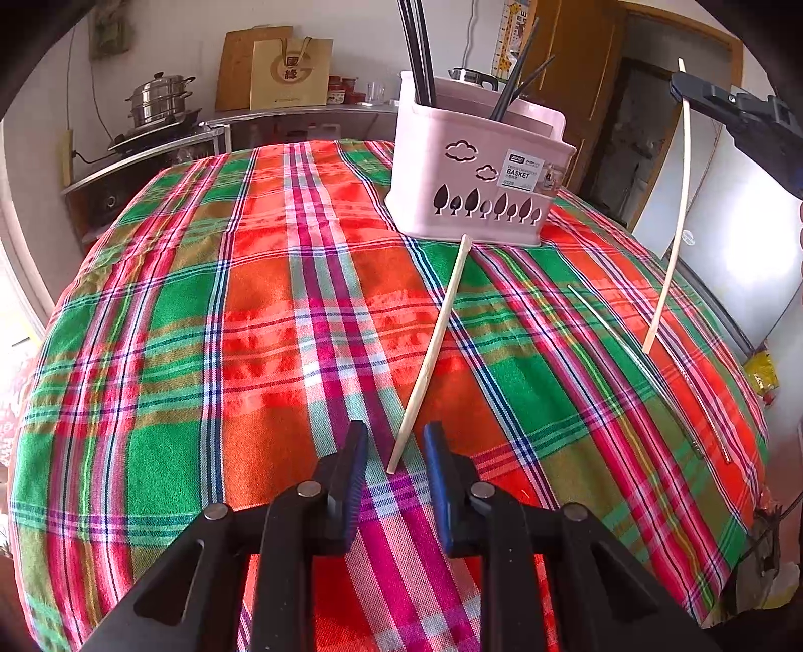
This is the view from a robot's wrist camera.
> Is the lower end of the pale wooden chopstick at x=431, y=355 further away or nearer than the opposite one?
nearer
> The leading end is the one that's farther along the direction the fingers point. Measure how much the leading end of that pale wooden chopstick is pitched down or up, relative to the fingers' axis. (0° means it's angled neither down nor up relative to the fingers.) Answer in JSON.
{"direction": "up", "degrees": 35}
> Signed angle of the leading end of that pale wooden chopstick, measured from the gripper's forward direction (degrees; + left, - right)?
-22
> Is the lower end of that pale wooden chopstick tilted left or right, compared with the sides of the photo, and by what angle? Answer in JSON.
{"direction": "left", "degrees": 18}
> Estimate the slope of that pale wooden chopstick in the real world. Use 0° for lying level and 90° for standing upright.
2 degrees
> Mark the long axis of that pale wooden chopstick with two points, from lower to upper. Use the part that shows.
x=390, y=474 and x=468, y=235
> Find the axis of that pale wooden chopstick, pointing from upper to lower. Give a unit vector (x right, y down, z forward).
x=-0.30, y=0.68, z=-0.67
